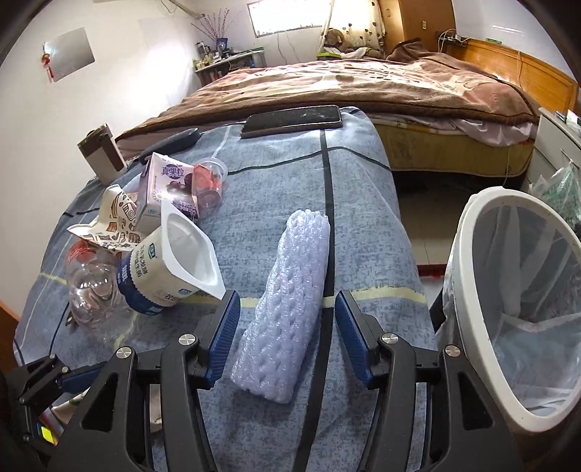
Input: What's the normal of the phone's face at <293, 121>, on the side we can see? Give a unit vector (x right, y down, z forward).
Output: (-0.17, -0.58, -0.79)
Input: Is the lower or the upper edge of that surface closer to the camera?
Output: lower
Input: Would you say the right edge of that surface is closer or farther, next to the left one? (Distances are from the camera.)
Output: closer
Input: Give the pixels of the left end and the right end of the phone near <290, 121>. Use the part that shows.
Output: <239, 130> and <341, 116>
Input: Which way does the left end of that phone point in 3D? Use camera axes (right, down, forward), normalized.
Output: (-0.98, 0.07, 0.17)
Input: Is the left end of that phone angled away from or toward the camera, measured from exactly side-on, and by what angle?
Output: away by 7 deg
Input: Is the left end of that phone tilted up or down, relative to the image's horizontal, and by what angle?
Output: down by 8 deg
